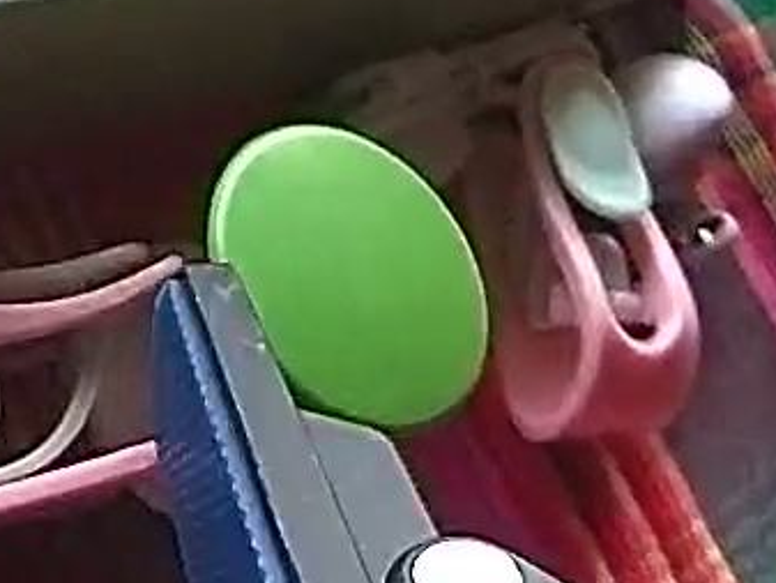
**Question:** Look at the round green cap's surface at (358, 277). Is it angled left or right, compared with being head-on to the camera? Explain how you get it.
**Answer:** Normal (right, down, forward): x=0.54, y=-0.44, z=-0.72
Result: Right

